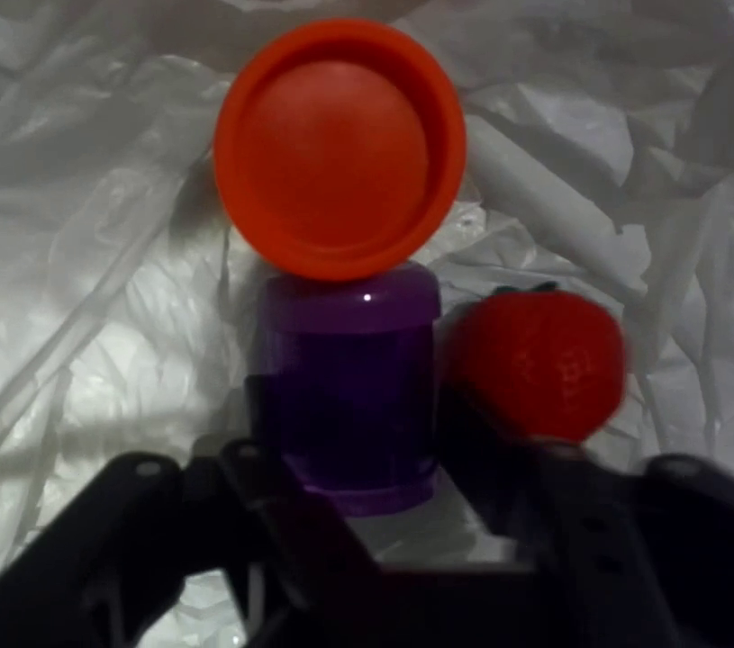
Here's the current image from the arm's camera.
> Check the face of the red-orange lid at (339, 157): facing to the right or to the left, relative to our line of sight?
Right.
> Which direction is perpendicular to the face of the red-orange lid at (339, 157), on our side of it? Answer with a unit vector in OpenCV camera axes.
(0.22, 0.23, -0.95)
